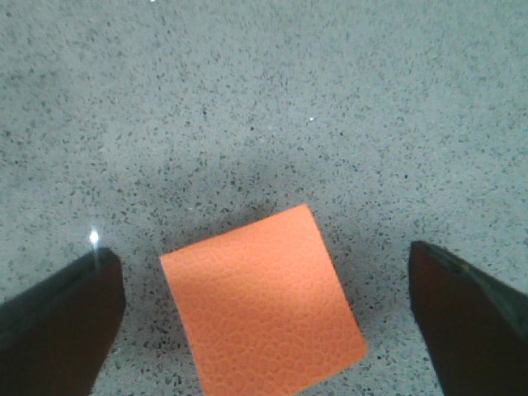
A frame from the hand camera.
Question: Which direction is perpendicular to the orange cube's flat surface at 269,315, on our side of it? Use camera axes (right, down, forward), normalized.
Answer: x=0.16, y=-0.32, z=-0.93

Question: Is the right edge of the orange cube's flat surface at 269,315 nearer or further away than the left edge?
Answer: Further away.

